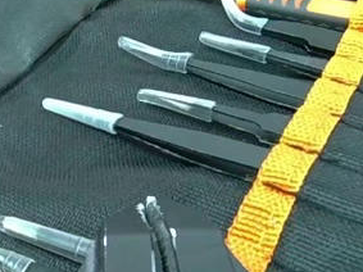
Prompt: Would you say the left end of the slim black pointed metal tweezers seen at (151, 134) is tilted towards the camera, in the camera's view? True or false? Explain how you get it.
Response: Ends: left (42, 103); right (262, 167)
Axis, right to left (right, down, forward): x=-0.90, y=-0.26, z=0.34
Result: False.

